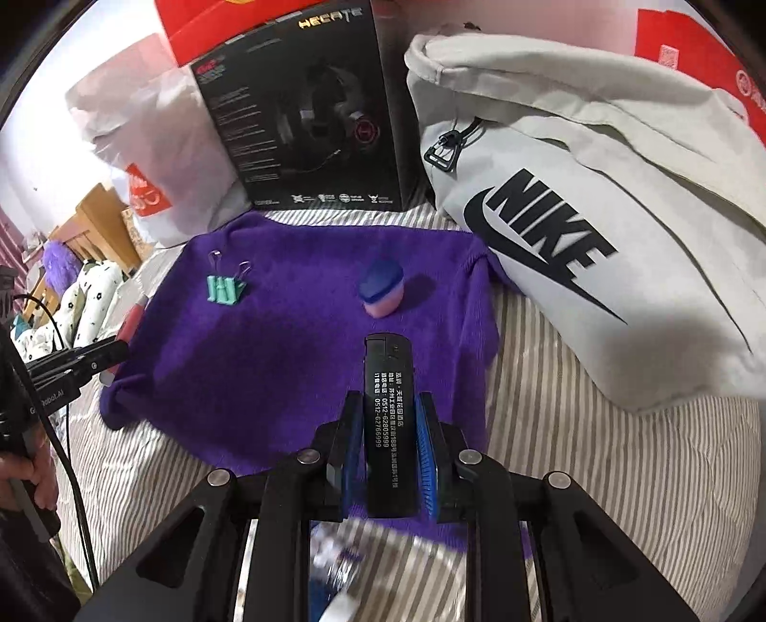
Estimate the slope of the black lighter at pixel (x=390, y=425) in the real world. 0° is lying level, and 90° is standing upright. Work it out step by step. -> Ends: upper (x=388, y=332); lower (x=391, y=518)
Axis, lower to upper (right, down, forward): [-0.01, -0.86, 0.52]
Up: [-0.14, -0.56, -0.82]
Result: 3°.
